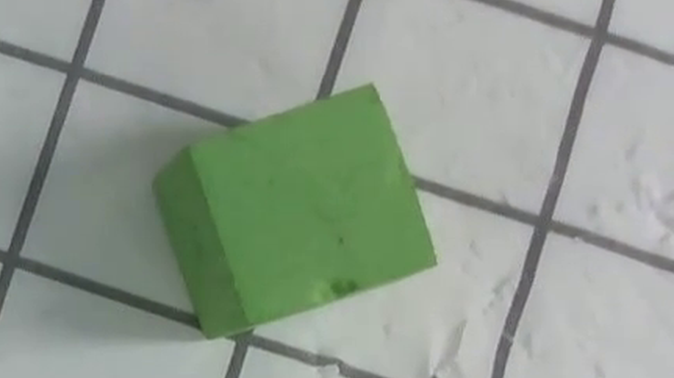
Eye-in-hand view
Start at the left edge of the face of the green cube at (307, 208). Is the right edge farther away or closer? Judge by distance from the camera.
Farther away

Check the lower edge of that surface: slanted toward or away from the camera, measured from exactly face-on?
Toward

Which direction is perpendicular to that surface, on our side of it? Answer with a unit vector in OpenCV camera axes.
x=0.30, y=-0.19, z=-0.93

